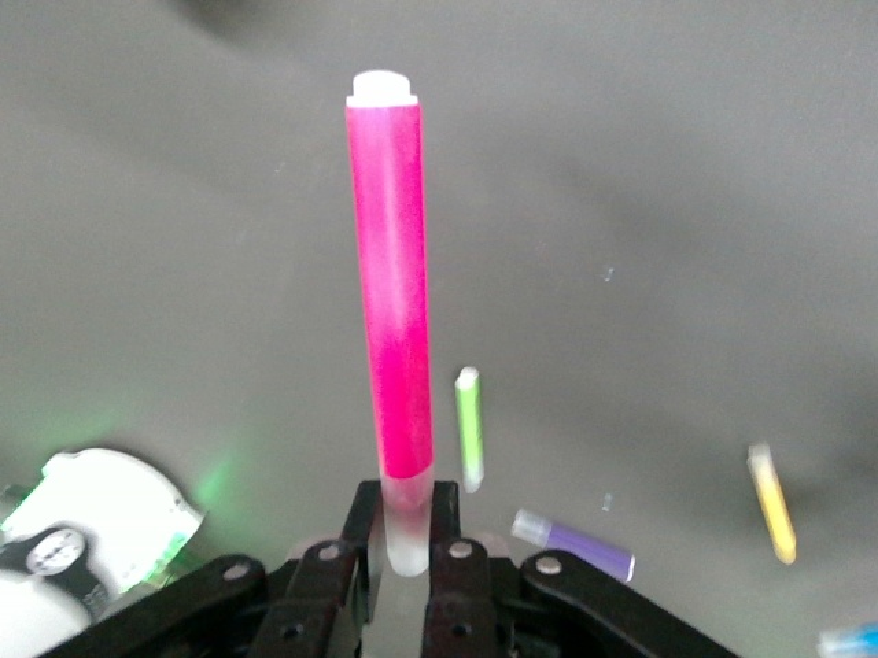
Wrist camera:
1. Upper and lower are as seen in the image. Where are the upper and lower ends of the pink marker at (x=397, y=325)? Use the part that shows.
(x=381, y=71) and (x=413, y=575)
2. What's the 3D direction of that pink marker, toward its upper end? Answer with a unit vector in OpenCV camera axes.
[-0.02, -0.91, -0.41]
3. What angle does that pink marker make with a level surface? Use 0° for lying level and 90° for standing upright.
10°
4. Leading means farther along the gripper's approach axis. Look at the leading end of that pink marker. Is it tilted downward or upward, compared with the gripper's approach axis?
downward
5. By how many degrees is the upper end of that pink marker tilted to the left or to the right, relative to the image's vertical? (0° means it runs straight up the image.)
4° to the left
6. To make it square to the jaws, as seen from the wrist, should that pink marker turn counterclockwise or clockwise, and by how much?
0°
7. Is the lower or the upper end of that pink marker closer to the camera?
the upper end
